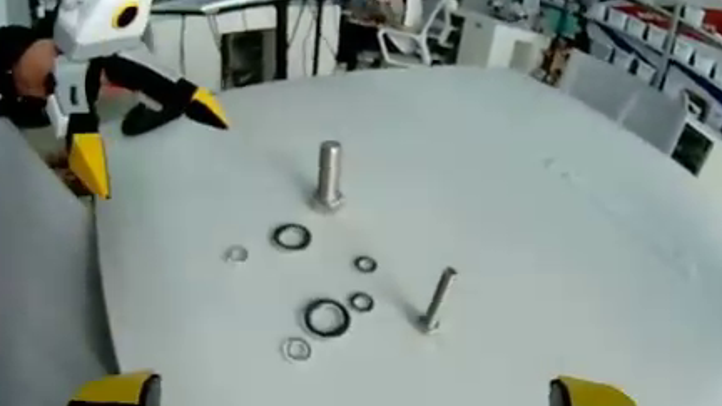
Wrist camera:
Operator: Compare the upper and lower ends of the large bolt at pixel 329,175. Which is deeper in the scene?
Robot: lower
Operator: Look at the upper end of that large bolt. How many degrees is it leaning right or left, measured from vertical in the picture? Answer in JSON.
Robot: {"direction": "right", "degrees": 2}
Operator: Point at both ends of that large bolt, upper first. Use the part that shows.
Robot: 330,141 and 327,209
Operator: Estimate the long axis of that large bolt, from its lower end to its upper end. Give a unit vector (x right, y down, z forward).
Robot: x=0.09, y=-0.82, z=-0.57
